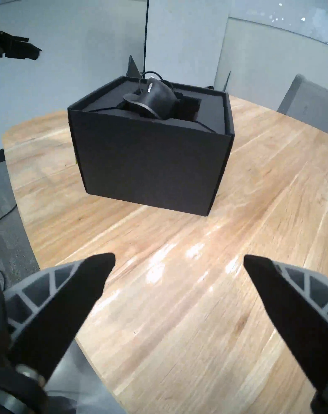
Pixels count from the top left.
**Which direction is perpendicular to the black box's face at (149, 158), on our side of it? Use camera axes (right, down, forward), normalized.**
x=-0.18, y=0.70, z=-0.69

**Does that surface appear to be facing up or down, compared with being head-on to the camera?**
down

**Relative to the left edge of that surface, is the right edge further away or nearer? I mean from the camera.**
nearer

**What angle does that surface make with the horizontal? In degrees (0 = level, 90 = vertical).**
89 deg

